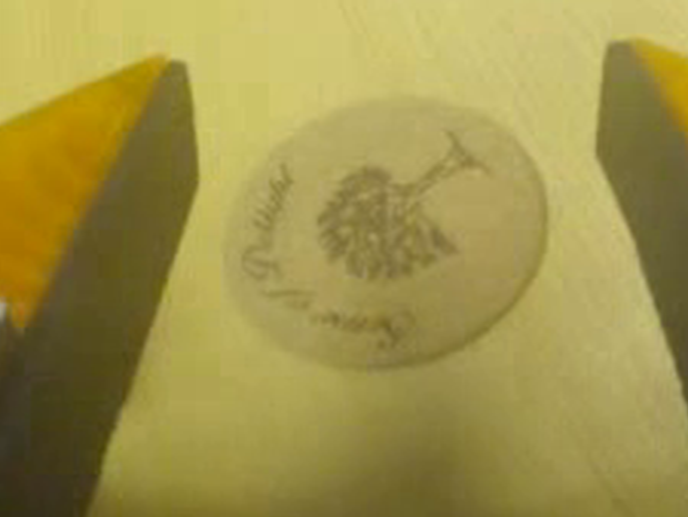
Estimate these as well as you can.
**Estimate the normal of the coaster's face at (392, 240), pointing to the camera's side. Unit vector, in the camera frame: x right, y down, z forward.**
[-0.49, -0.17, -0.85]

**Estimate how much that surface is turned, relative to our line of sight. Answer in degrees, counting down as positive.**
-12

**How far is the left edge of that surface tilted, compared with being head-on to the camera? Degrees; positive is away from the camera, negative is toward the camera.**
28

